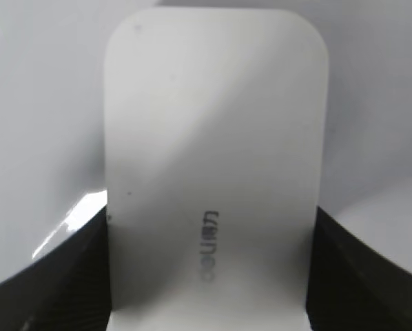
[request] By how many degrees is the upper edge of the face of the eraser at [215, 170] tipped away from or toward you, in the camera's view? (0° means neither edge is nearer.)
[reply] 12 degrees toward me
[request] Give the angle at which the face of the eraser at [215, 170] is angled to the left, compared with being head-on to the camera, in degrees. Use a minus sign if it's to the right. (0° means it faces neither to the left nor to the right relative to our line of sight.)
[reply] -2
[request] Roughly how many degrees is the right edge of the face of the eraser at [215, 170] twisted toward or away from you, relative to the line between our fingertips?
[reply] 0 degrees
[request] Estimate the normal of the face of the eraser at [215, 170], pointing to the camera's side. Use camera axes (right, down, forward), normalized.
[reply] (0.01, 0.20, -0.98)
